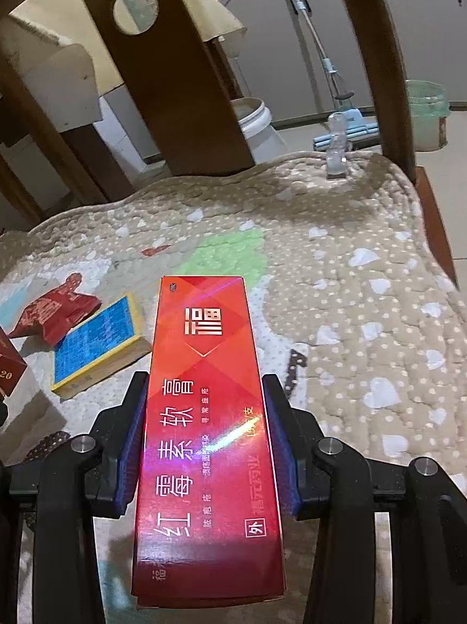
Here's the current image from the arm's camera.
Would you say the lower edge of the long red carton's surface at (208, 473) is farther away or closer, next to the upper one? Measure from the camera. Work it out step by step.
Normal (right, down, forward): x=0.07, y=-0.75, z=-0.66
Result: closer
